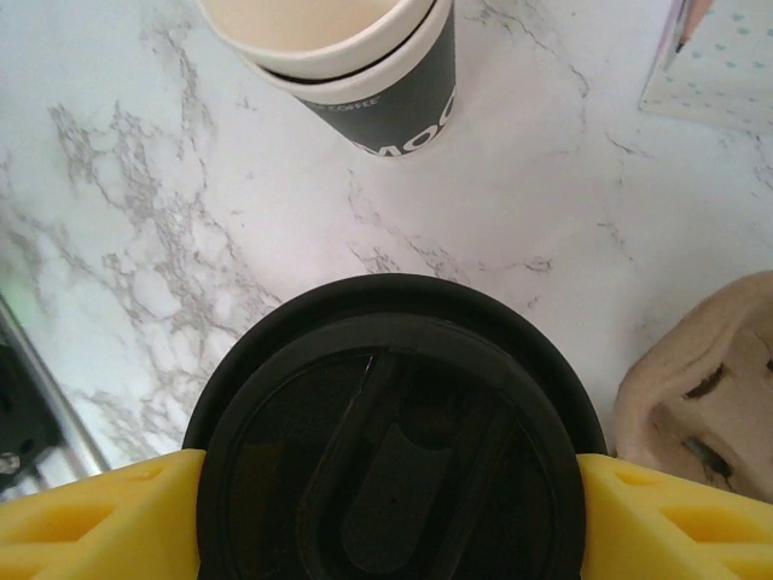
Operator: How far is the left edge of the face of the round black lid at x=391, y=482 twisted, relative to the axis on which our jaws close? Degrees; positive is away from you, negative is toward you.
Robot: 4
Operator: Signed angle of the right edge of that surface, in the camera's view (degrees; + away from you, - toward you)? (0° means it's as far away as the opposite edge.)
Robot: -4
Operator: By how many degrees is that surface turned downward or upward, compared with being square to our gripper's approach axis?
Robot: 26° up
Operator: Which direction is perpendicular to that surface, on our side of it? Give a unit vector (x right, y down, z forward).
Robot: (-0.08, -0.03, -1.00)
